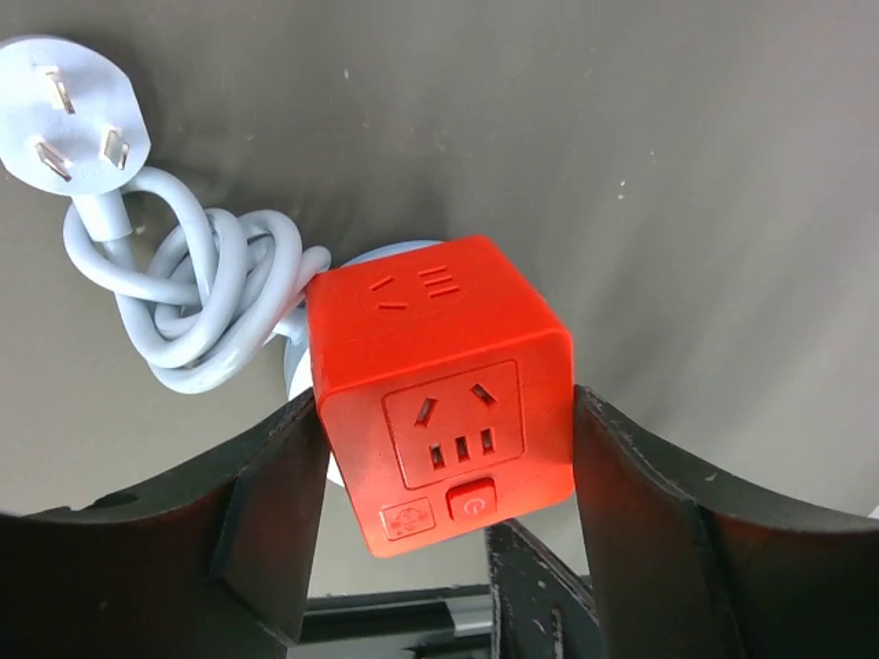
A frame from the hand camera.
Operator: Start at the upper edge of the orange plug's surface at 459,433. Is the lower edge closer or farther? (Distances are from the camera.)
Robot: Farther.
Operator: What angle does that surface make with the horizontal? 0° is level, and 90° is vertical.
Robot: 5°.
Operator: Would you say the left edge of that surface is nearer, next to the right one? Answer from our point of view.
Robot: Yes.
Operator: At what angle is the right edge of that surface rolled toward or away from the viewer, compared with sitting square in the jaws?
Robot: Away from the viewer by 15°.
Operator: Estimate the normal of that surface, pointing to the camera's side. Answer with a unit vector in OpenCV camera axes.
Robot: [0.23, 0.44, -0.87]
